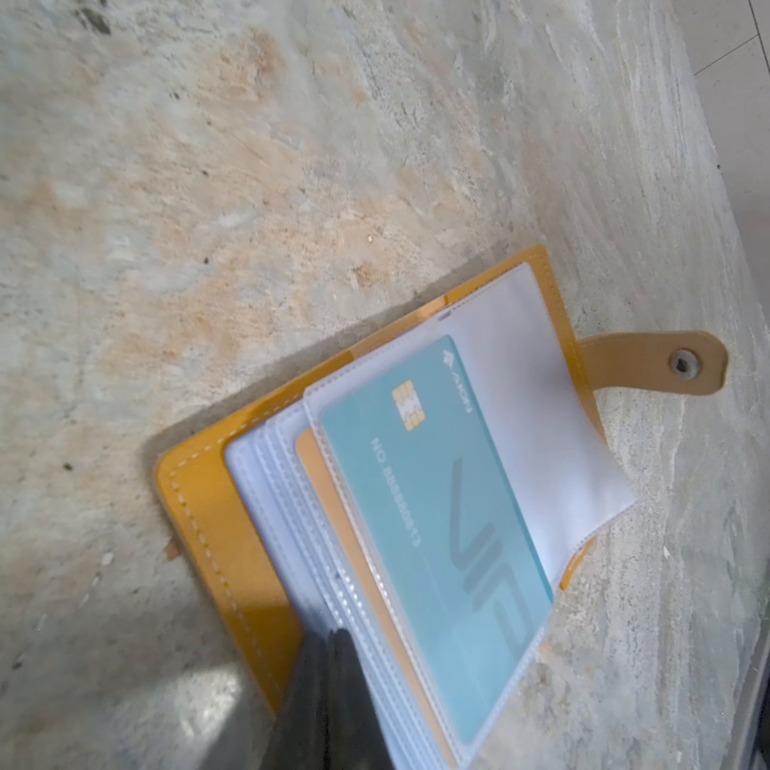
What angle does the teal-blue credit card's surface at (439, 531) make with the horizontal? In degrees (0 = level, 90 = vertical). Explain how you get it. Normal (right, down, forward): x=0.67, y=-0.18, z=-0.72
Up: x=0.67, y=-0.20, z=-0.72
Result: 1°
